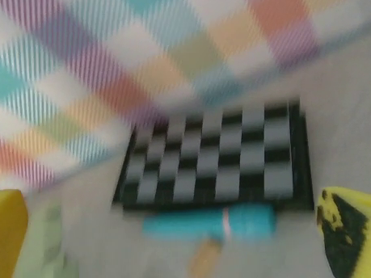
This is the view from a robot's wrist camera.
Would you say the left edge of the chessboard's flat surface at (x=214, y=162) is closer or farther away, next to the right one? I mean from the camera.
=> Farther away.
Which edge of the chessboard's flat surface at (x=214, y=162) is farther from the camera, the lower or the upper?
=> The upper edge.
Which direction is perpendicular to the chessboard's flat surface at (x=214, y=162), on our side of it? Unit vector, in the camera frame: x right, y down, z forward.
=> (-0.47, -0.50, -0.73)
